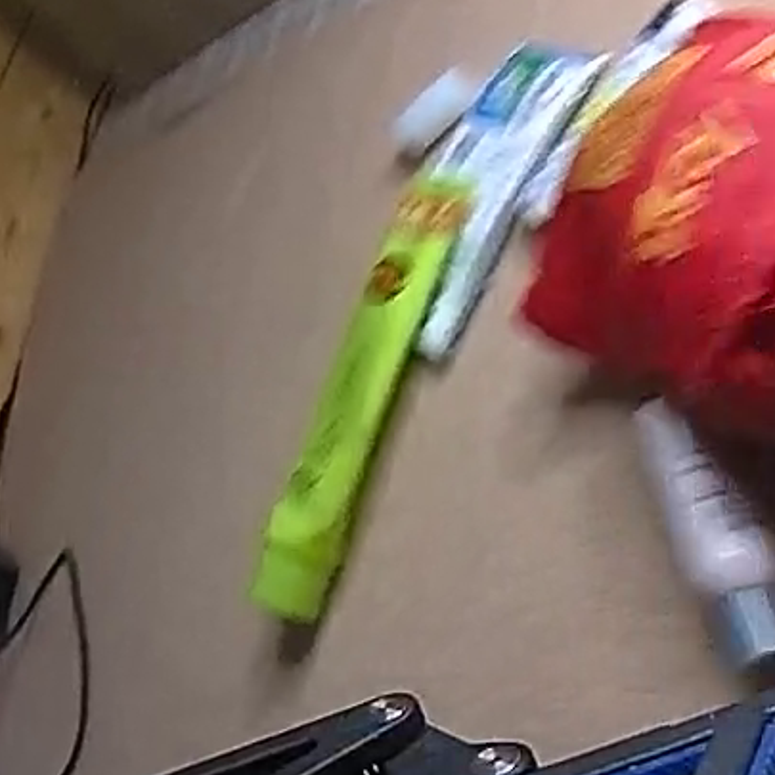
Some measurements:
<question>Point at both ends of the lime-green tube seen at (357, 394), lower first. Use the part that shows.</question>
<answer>(281, 618) and (448, 176)</answer>
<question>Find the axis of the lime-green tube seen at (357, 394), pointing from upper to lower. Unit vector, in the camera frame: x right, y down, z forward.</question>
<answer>x=-0.37, y=0.93, z=-0.08</answer>
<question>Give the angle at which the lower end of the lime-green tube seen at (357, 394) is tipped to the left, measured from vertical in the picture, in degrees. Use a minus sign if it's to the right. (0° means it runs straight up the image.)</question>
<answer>21</answer>
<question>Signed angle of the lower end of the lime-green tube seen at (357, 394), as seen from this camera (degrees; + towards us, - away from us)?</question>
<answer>4</answer>
